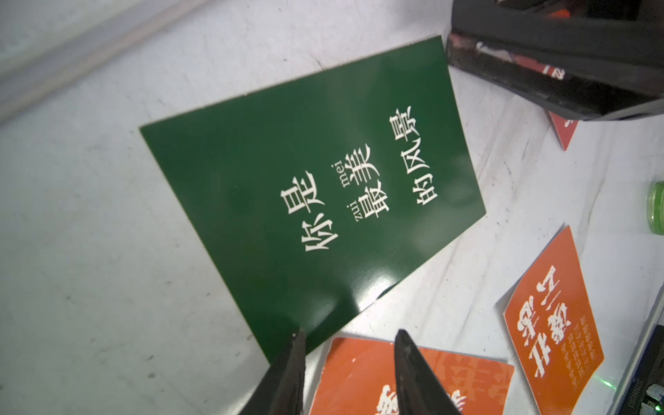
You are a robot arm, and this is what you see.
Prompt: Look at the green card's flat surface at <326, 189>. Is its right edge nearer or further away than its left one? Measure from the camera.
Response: further away

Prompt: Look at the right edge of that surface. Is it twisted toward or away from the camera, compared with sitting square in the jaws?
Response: away

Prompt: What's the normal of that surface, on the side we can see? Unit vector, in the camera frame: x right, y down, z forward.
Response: [0.38, 0.04, -0.93]

